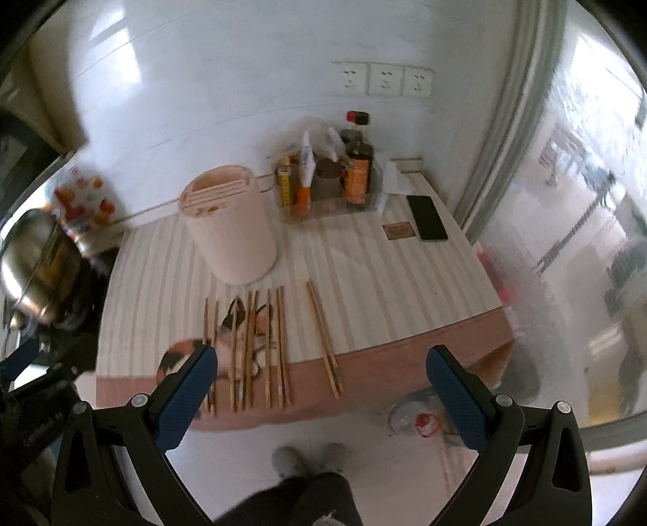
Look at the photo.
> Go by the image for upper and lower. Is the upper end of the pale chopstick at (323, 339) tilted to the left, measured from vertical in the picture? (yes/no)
Yes.
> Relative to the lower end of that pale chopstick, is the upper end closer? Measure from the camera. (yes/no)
No.
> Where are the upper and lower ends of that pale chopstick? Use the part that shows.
(309, 279) and (337, 398)
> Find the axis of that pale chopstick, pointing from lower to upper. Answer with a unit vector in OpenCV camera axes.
(-0.21, -0.80, 0.55)
